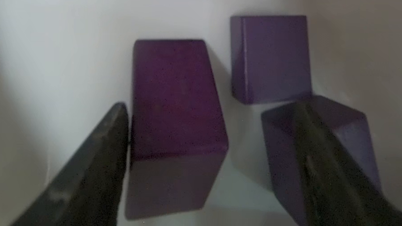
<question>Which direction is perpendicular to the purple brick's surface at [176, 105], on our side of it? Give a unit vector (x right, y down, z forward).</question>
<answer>(0.21, -0.41, -0.89)</answer>
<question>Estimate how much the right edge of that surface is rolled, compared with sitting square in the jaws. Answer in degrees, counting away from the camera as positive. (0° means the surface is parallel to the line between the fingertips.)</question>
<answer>14</answer>
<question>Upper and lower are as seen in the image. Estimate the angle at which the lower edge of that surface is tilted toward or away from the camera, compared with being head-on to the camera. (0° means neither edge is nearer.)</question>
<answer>25° toward</answer>
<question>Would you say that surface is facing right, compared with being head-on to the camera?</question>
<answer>yes</answer>
